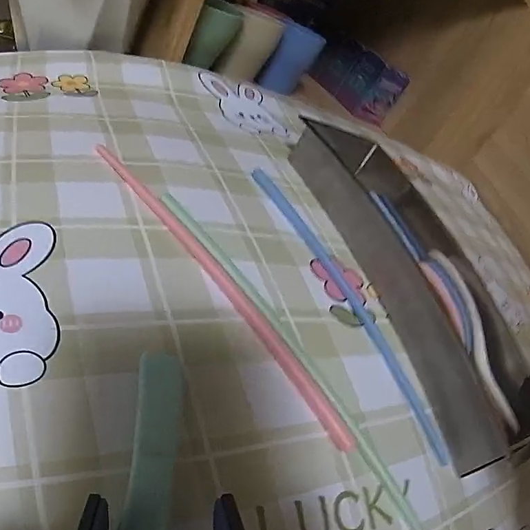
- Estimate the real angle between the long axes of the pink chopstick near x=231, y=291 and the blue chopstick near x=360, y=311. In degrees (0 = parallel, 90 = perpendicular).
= 9°.
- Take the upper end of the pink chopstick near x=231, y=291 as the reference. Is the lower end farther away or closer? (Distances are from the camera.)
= Closer.
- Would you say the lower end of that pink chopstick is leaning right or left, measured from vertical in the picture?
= Right.
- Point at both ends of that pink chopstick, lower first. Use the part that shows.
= x=351, y=449 and x=97, y=145
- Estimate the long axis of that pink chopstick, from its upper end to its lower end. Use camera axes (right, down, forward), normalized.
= [0.63, 0.71, -0.31]
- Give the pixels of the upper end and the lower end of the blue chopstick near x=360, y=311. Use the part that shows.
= x=254, y=169 and x=445, y=465
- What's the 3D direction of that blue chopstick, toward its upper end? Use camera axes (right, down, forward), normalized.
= [-0.51, -0.76, 0.40]
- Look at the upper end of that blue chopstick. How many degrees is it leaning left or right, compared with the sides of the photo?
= Left by 33°.
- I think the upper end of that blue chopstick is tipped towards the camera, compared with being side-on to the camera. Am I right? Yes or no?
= No.
